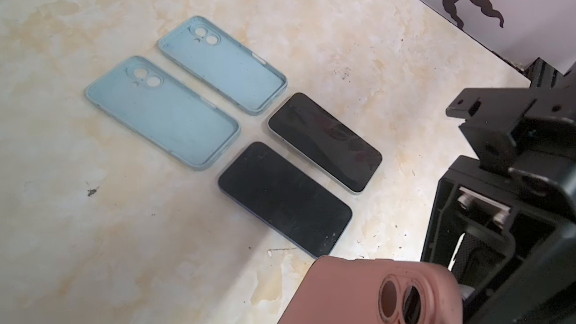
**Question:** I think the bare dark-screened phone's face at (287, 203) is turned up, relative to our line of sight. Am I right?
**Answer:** yes

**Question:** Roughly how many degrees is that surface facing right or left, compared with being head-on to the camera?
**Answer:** right by 4 degrees

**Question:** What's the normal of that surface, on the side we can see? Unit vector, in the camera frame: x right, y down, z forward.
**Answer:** x=0.08, y=-0.46, z=-0.88

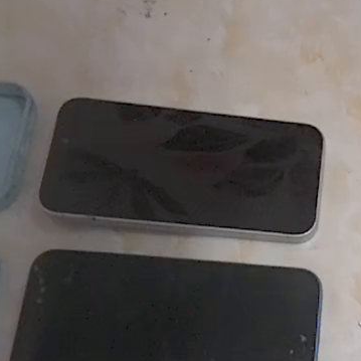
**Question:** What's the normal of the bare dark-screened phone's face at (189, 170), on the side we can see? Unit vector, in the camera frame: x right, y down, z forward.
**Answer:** x=-0.21, y=-0.56, z=-0.80

